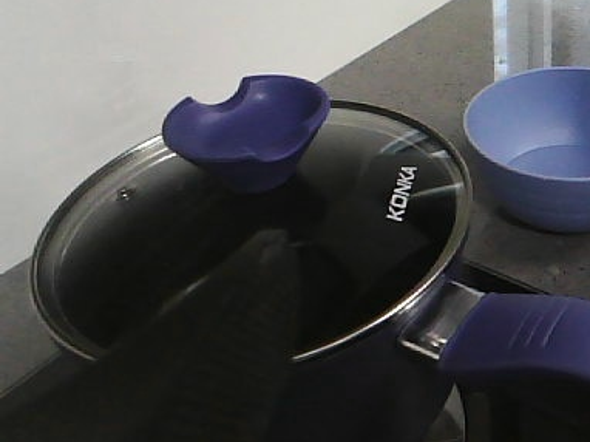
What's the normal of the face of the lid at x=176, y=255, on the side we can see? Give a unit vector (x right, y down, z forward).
x=-0.21, y=-0.75, z=-0.63
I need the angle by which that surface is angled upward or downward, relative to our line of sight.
up by 50 deg
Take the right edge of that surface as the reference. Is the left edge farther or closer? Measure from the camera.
farther
